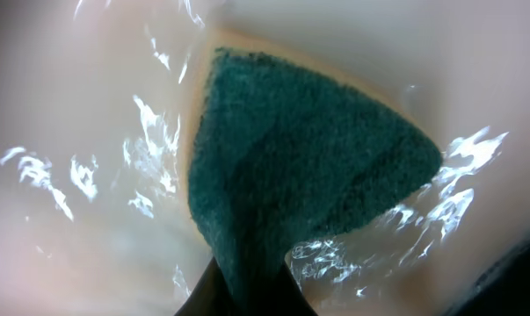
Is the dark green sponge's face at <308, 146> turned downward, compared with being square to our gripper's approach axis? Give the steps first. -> Normal (right, down, forward): x=0.23, y=0.24, z=-0.94
Fingers: x=-0.05, y=-0.44, z=0.90
Result: No
